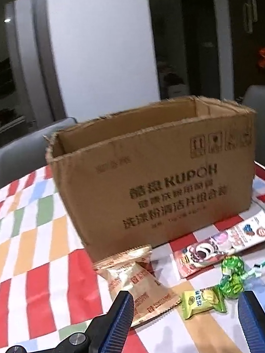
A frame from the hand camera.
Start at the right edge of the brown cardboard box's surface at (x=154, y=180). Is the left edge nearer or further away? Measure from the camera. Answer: Nearer.
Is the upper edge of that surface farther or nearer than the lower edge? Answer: Nearer.
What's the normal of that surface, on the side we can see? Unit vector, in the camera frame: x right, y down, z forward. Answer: [0.26, 0.40, -0.88]
